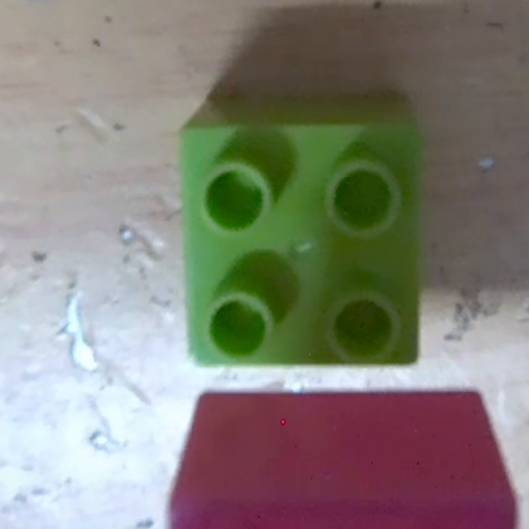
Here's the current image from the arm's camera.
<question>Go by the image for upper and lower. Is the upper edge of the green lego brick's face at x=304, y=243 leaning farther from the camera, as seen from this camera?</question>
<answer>No.</answer>
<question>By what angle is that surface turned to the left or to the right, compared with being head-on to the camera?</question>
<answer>0 degrees.</answer>
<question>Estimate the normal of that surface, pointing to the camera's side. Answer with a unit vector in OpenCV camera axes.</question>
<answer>[-0.04, 0.34, -0.94]</answer>
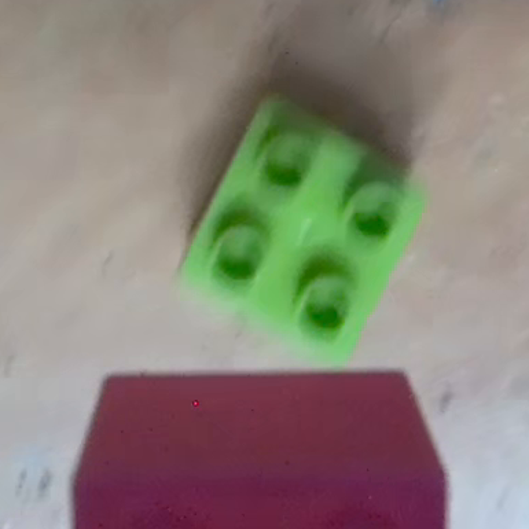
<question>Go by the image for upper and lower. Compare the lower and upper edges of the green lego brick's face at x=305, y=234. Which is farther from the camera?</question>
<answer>The lower edge.</answer>
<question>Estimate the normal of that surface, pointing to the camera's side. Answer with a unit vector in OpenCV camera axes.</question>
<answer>[0.03, 0.25, -0.97]</answer>
